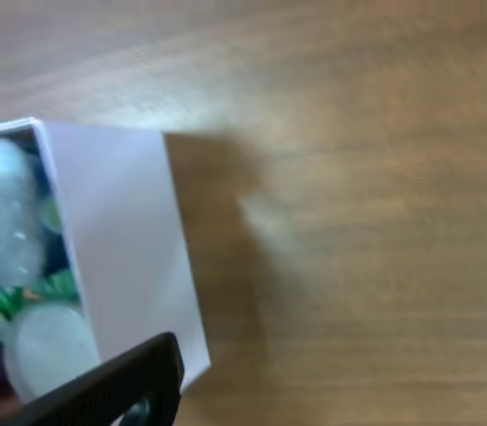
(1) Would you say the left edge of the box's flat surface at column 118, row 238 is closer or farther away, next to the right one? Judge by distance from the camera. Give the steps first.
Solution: Normal (right, down, forward): [0.87, -0.15, -0.47]
Result: closer
